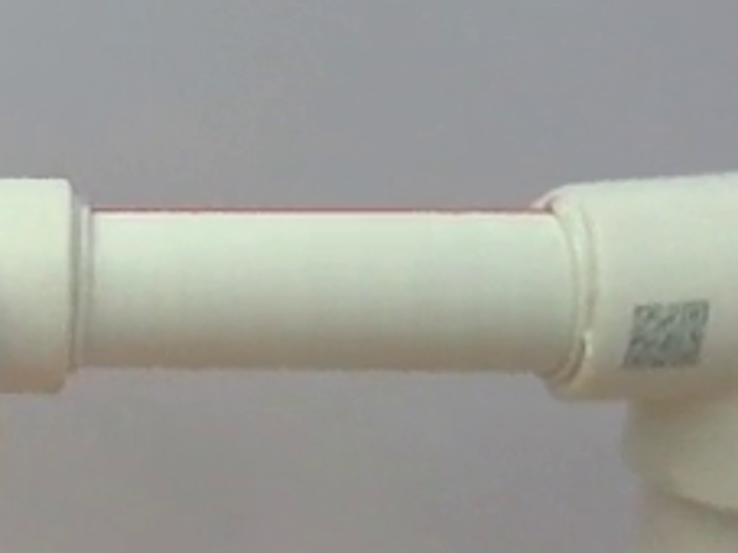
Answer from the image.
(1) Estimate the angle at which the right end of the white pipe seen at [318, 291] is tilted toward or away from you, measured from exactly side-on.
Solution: away from me by 12 degrees
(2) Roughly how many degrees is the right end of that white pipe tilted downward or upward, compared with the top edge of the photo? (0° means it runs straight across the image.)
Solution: downward by 2 degrees
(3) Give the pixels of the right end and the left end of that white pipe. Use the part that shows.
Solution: [580, 301] and [81, 283]
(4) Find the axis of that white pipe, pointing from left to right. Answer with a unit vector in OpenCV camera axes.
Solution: (0.97, 0.06, 0.24)
